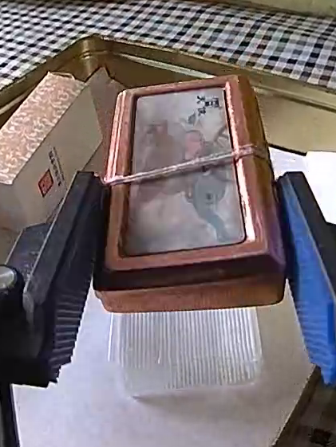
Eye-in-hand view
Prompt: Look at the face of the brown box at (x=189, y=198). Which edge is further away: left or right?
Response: left

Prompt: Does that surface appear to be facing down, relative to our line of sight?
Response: no

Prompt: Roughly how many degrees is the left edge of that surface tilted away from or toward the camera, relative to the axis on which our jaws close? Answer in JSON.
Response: {"direction": "away", "degrees": 10}

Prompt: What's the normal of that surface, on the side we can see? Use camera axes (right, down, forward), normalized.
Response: [-0.19, -0.62, -0.76]

